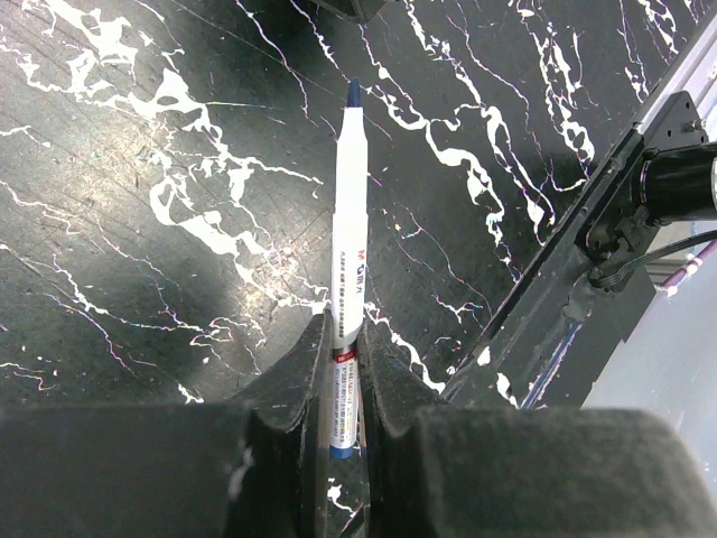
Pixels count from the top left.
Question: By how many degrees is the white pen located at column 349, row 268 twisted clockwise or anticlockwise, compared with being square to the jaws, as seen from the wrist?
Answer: clockwise by 2°

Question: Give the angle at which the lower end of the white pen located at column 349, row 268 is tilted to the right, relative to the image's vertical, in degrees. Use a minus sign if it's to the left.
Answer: -2

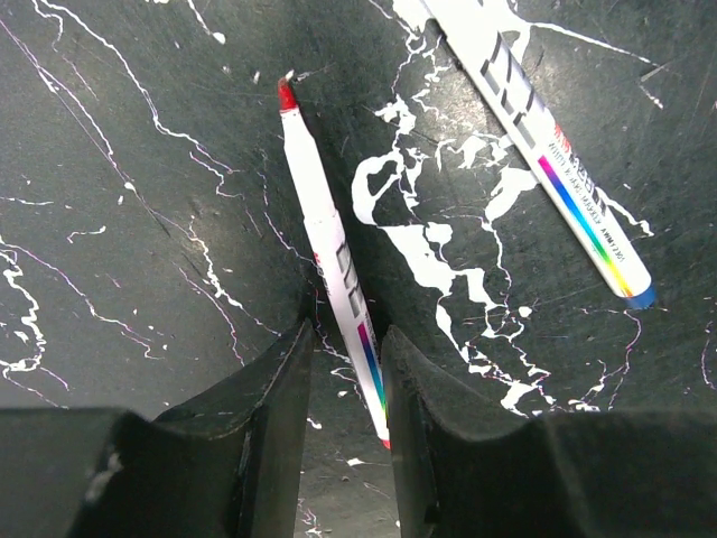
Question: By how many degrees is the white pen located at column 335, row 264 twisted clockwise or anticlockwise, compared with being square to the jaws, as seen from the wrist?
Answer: anticlockwise by 15°

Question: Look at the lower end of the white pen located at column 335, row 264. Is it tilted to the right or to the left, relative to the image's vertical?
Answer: right

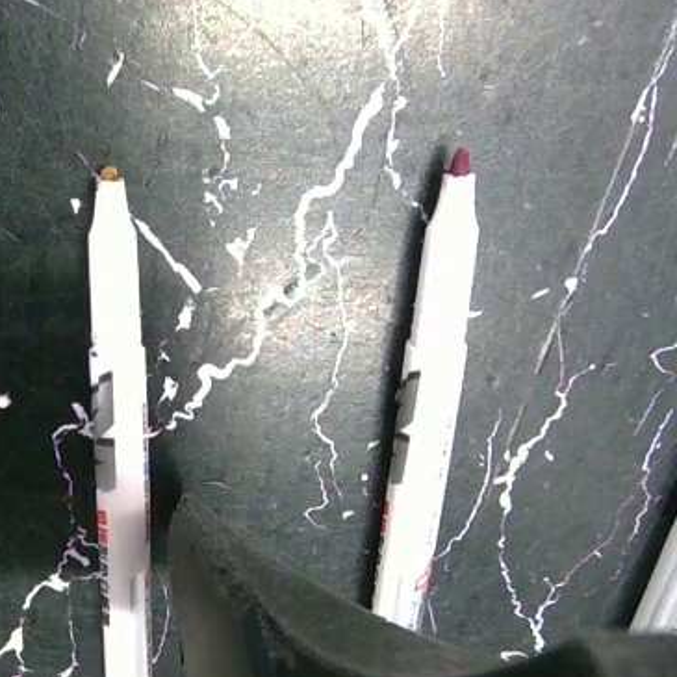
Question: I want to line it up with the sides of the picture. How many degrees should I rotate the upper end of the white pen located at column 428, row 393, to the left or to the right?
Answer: turn it left by 8°

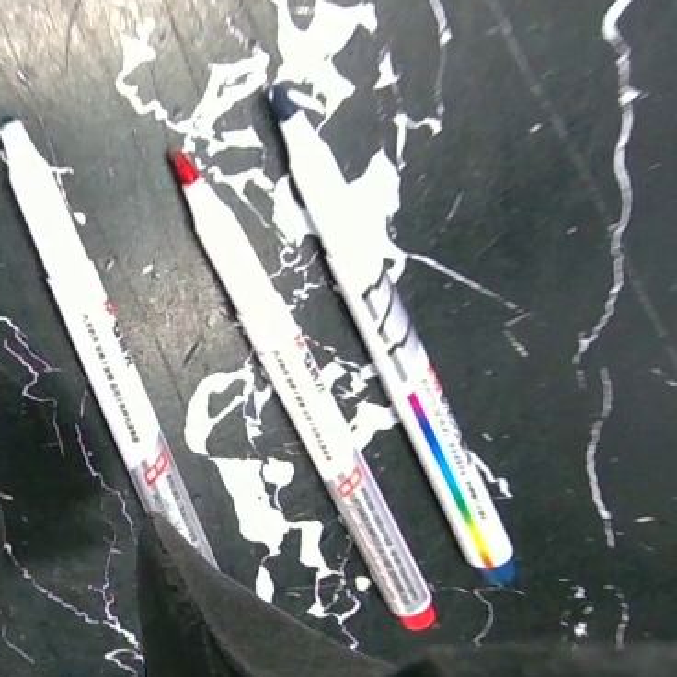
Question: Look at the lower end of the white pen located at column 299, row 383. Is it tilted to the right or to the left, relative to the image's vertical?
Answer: right

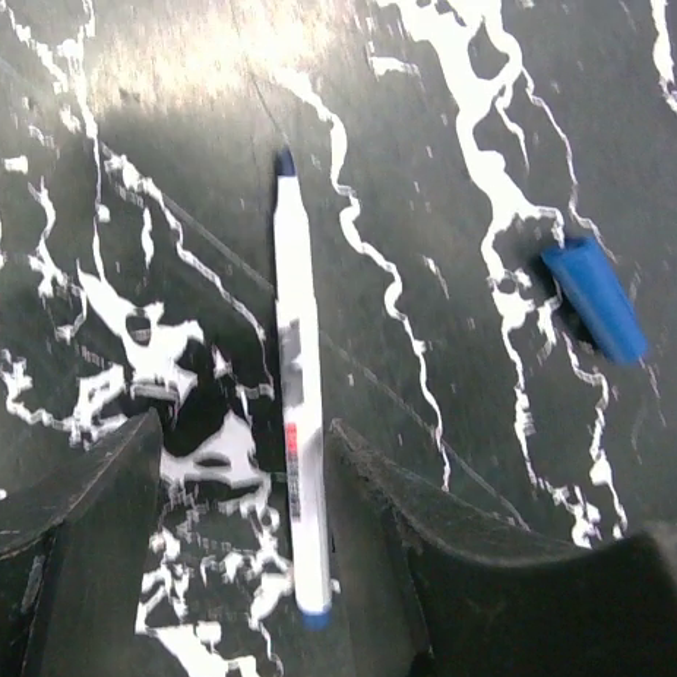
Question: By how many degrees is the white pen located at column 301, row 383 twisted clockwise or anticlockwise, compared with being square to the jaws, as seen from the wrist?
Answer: anticlockwise by 6°

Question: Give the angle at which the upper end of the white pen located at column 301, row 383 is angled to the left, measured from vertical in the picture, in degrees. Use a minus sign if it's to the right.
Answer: 4

